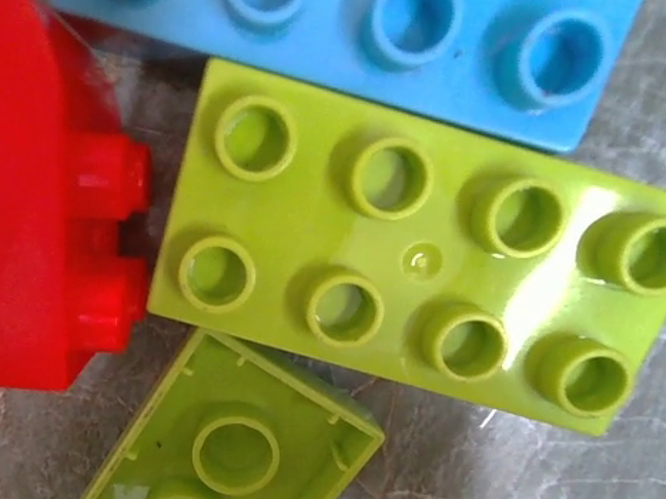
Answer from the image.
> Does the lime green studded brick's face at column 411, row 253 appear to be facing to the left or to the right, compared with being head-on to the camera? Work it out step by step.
Normal (right, down, forward): x=0.18, y=0.12, z=-0.98
Result: right
